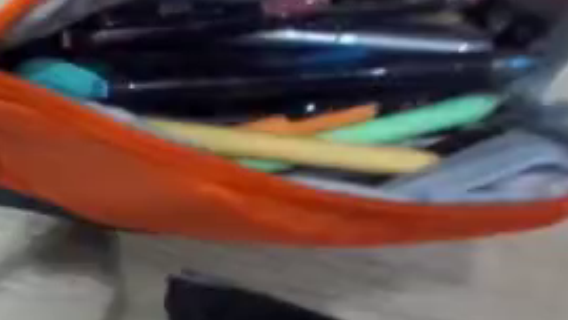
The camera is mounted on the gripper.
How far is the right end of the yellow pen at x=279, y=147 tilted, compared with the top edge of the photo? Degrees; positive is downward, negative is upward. 8
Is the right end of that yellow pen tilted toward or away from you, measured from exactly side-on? away
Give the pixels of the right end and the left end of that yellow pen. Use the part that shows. x=436, y=168 and x=140, y=128
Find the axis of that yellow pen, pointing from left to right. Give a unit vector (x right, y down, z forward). (0.94, 0.15, 0.31)
